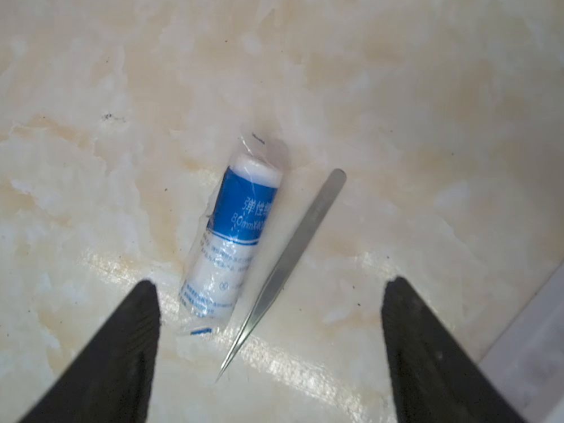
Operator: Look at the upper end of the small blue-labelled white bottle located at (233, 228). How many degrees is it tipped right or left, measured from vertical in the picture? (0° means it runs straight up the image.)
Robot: Right by 19°.
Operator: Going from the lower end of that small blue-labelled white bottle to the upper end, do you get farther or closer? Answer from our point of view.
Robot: Closer.
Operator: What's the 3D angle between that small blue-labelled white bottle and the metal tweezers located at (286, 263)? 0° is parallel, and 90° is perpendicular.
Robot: 13°.
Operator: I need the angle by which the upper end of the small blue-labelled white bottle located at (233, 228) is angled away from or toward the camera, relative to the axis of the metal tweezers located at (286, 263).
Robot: Away from the camera by 4°.
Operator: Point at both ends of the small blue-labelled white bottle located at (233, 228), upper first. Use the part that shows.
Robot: (264, 137) and (196, 335)
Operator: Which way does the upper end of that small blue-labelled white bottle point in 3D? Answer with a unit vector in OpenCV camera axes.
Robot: [0.35, -0.93, -0.12]
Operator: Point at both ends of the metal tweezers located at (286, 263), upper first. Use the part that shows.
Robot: (341, 169) and (221, 374)
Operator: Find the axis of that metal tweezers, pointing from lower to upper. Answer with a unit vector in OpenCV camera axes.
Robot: [0.55, -0.82, -0.17]
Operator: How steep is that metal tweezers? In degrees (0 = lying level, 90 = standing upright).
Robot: 0°.
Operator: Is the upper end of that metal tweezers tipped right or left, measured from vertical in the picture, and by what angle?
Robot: Right by 31°.
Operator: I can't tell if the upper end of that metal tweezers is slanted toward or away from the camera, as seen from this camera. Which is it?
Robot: Toward the camera.
